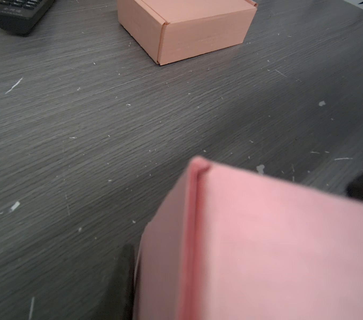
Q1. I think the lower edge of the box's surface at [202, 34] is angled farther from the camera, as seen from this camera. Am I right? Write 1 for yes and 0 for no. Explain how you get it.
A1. Normal (right, down, forward): (0.60, 0.72, -0.35)
Result: 1

